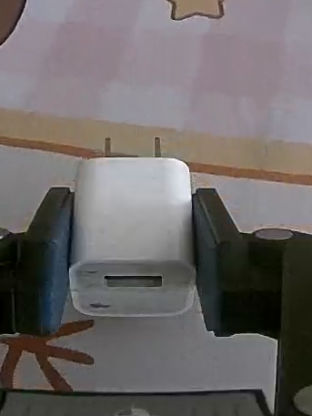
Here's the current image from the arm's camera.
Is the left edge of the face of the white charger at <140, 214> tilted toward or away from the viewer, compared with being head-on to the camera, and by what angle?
1 degree toward
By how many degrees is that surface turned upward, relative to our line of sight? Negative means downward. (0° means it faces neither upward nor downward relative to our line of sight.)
38
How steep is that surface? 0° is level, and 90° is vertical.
10 degrees
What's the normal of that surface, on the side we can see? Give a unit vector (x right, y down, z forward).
x=0.03, y=-0.63, z=-0.78
